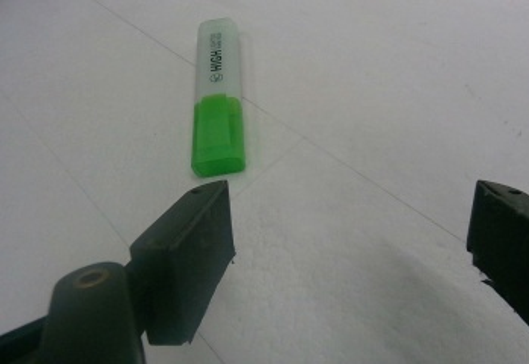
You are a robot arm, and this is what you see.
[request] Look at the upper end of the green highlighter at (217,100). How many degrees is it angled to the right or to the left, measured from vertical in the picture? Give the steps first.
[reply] Ends: upper (215,17); lower (219,176)
Result: 1° left
